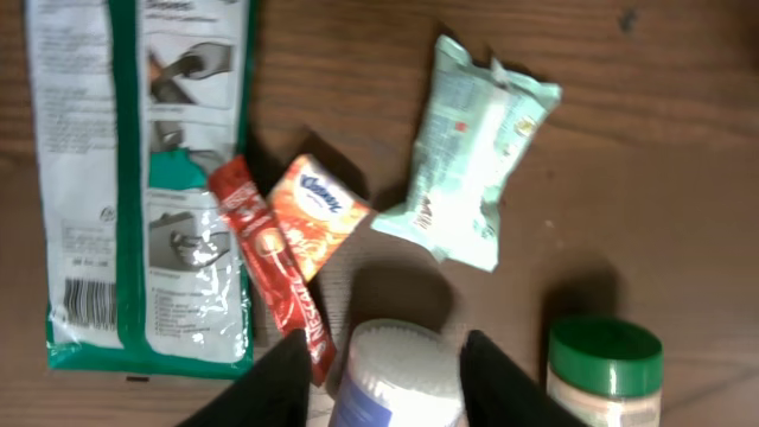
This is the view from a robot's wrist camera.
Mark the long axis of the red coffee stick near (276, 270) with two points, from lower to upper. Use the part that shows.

(333, 376) and (220, 164)

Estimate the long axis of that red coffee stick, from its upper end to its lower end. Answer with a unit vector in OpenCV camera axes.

[0.32, 0.86, 0.39]

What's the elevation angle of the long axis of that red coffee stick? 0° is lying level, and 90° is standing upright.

12°

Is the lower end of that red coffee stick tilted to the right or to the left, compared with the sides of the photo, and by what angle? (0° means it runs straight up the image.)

Right by 28°

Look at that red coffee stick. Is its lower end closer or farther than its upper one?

Farther

